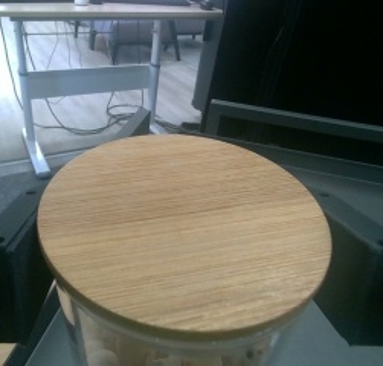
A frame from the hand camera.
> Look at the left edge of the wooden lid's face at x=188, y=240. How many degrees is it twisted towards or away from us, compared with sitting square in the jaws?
2° towards.
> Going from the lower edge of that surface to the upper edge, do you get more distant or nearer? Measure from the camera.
More distant.
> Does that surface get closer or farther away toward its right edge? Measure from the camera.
Farther away.
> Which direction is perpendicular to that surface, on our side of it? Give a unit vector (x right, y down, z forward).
[0.12, -0.79, -0.61]
